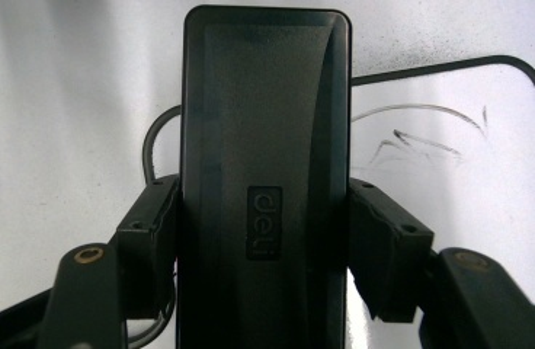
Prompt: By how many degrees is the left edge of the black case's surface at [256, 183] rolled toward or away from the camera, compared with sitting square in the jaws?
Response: 1 degree away.

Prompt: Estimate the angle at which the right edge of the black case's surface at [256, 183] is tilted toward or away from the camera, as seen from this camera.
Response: 5 degrees away.

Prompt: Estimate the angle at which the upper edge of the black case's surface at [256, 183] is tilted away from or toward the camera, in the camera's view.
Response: 0 degrees.

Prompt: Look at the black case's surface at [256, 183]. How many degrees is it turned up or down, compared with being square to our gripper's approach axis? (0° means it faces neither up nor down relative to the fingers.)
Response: 20 degrees up.

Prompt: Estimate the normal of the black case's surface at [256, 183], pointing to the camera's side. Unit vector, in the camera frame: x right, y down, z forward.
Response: x=0.12, y=-0.03, z=-0.99

